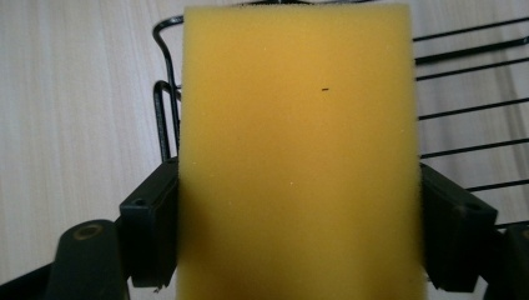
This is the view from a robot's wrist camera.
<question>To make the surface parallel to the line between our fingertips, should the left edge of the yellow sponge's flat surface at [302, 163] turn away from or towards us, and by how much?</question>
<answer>turn it towards us by 1 degree</answer>
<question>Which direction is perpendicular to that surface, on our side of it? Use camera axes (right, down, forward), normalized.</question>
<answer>[-0.02, -0.02, -1.00]</answer>
